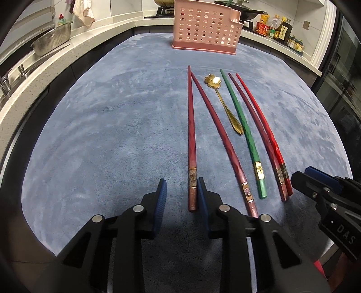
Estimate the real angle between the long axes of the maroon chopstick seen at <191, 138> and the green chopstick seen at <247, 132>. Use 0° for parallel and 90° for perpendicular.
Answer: 2°
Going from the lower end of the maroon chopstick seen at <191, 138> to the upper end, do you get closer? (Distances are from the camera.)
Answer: no
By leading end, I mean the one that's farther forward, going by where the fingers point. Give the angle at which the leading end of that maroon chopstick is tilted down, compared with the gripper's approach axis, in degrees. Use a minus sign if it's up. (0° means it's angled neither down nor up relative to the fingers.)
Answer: -43
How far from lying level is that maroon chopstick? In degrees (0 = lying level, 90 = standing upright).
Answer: 0°
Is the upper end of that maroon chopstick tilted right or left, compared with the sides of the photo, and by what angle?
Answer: left by 2°
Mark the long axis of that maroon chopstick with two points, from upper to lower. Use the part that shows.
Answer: <188, 65> and <192, 211>
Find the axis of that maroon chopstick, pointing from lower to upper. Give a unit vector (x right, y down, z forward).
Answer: x=0.02, y=-0.85, z=0.52
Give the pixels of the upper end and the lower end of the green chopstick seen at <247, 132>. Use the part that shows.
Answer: <220, 69> and <264, 198>
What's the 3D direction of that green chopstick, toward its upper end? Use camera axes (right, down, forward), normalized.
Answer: x=-0.01, y=-0.85, z=0.53
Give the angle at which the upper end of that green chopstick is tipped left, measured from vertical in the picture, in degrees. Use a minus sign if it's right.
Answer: 19
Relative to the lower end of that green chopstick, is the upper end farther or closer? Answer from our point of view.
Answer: farther
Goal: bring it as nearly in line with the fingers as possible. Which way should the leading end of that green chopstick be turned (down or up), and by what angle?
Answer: turn it down by 42°
